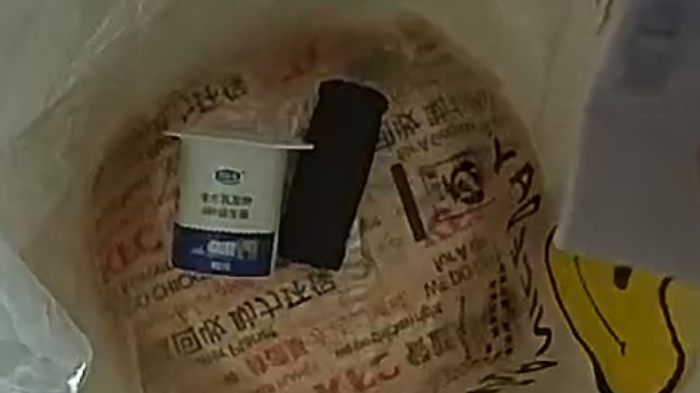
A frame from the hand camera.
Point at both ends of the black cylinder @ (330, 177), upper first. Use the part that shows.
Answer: (356, 81) and (303, 274)
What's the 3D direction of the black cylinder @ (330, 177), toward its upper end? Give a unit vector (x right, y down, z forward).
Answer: x=0.27, y=-0.96, z=0.03
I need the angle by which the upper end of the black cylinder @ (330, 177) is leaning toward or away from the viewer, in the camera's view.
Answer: away from the viewer by 3°
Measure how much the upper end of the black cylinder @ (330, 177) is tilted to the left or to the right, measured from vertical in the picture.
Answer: to the right by 15°
